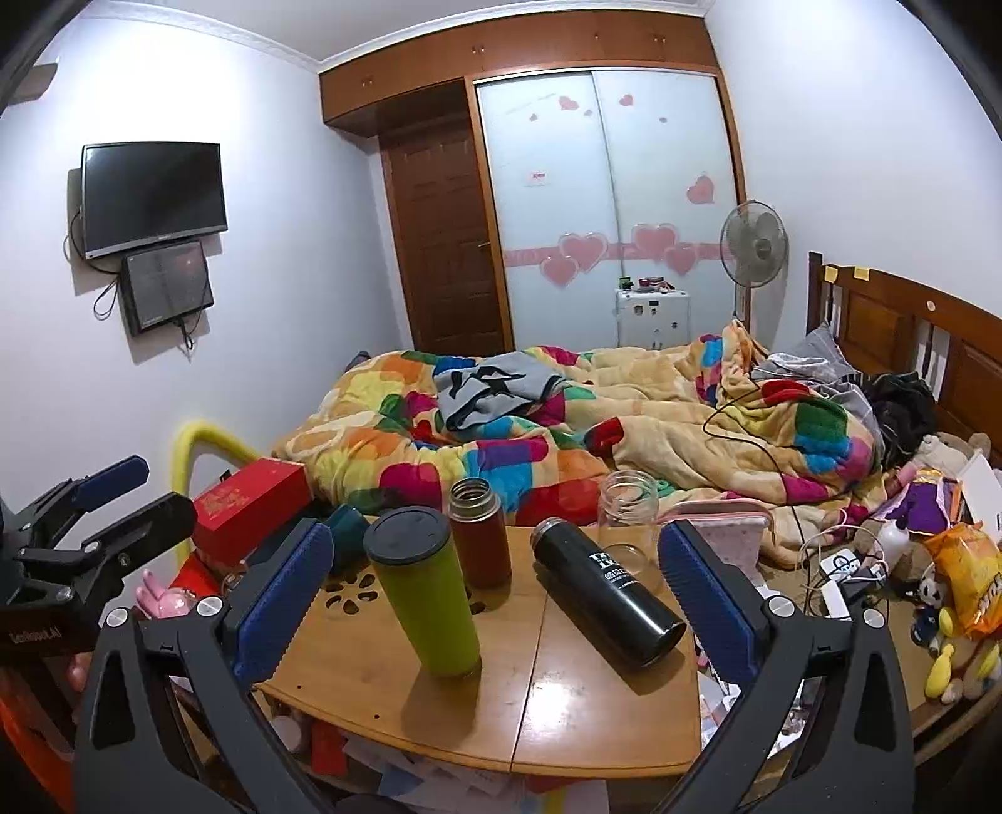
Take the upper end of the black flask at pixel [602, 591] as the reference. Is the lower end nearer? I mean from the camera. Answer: yes
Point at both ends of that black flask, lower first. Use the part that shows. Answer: [666, 654] and [538, 524]
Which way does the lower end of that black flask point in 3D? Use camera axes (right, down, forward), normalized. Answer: (0.43, 0.30, -0.85)
